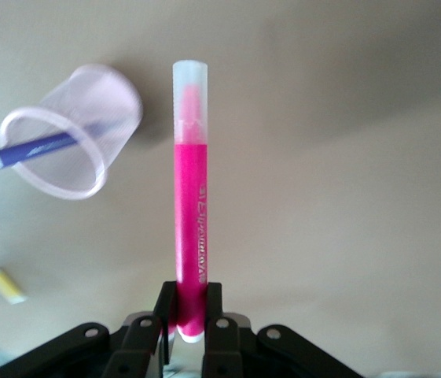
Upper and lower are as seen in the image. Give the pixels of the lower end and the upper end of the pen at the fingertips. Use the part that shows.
(192, 342) and (189, 60)

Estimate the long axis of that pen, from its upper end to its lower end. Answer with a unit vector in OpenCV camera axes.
[0.00, 0.99, 0.13]

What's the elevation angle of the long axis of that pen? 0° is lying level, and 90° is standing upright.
36°

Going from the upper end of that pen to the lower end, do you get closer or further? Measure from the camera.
further

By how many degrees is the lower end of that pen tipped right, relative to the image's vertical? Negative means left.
1

